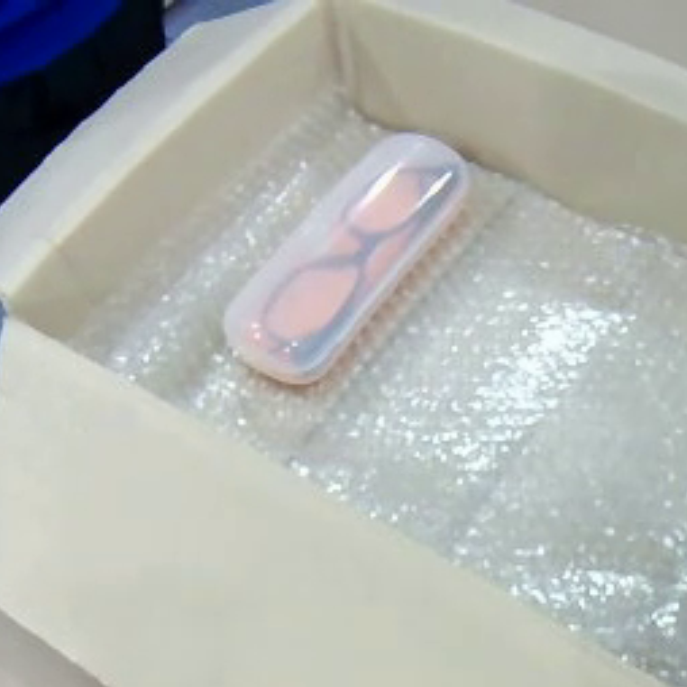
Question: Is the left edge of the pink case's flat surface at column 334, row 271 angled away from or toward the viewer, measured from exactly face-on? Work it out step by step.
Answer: Normal (right, down, forward): [-0.16, -0.54, -0.82]
Result: away

